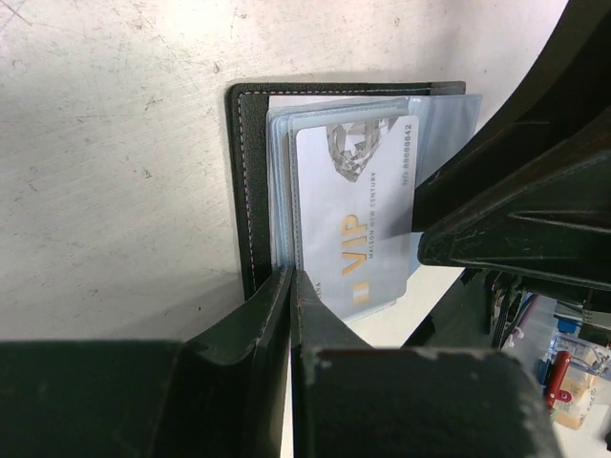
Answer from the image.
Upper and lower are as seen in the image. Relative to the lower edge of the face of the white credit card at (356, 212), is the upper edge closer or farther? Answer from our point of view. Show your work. Normal (right, down, forward): x=0.48, y=0.34, z=-0.81
Result: closer
